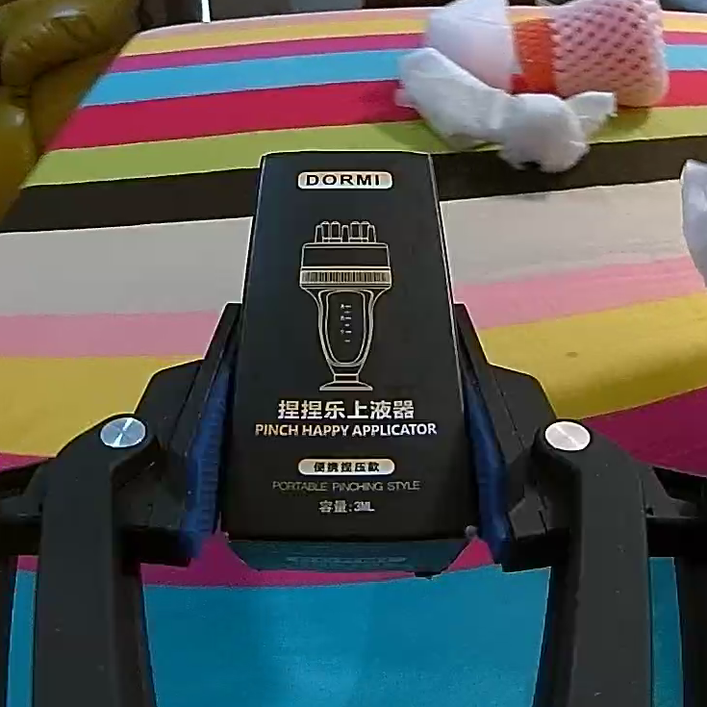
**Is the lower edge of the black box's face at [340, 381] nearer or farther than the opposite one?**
nearer

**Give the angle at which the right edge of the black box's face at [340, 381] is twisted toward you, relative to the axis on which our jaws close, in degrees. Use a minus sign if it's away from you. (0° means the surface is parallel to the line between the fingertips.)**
0

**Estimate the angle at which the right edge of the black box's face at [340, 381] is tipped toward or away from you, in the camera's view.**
0 degrees

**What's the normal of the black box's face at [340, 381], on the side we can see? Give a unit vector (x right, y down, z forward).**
(0.02, -0.46, -0.89)

